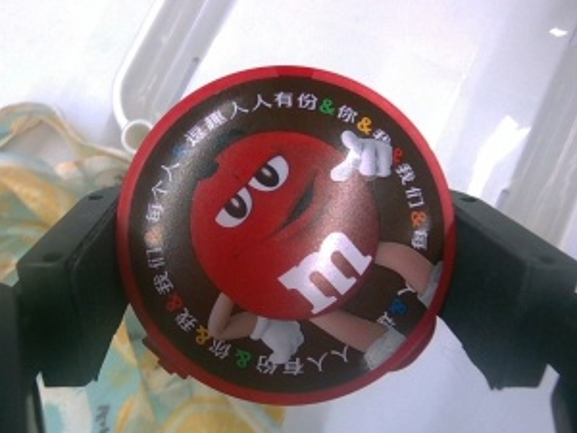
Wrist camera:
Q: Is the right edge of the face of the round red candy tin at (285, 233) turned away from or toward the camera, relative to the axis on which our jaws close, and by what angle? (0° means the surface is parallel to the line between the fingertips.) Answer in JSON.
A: {"direction": "toward", "degrees": 2}
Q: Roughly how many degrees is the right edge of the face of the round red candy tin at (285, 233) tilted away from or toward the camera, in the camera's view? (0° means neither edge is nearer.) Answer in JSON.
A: {"direction": "away", "degrees": 4}
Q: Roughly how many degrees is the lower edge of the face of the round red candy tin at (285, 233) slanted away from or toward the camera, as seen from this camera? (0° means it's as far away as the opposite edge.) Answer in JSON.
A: {"direction": "away", "degrees": 5}
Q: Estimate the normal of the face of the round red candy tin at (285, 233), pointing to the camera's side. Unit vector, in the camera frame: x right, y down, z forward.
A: [0.07, 0.04, -1.00]
